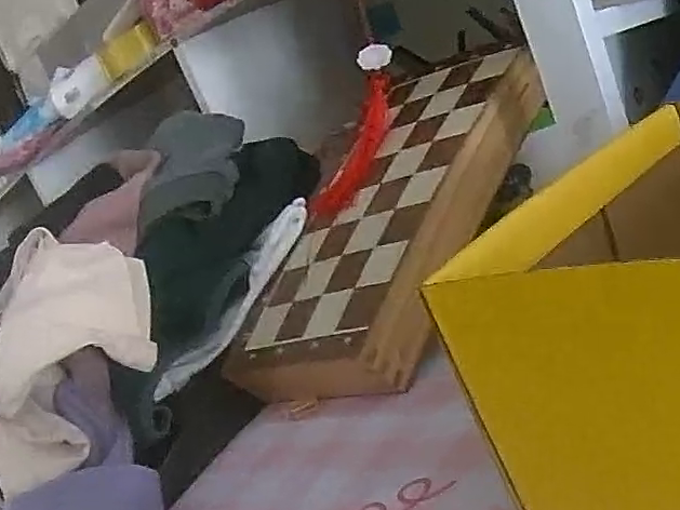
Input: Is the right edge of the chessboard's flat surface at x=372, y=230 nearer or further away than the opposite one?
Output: nearer
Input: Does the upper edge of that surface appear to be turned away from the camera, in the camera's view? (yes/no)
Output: yes
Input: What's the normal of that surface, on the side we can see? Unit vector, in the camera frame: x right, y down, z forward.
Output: x=-0.66, y=-0.58, z=-0.48
